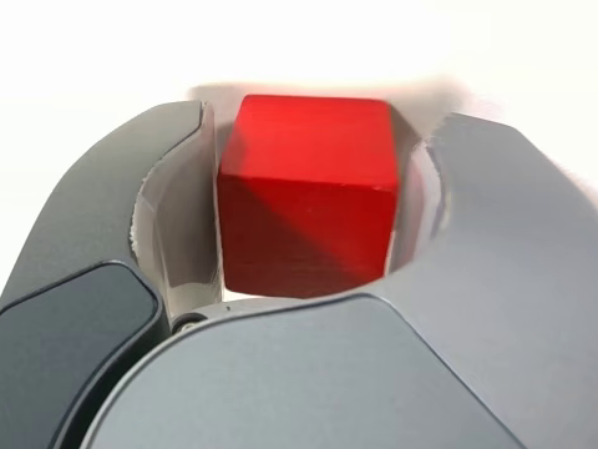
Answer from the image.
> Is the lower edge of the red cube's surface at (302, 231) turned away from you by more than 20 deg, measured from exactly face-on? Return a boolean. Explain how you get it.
Normal (right, down, forward): x=-0.07, y=0.61, z=-0.79
Result: true
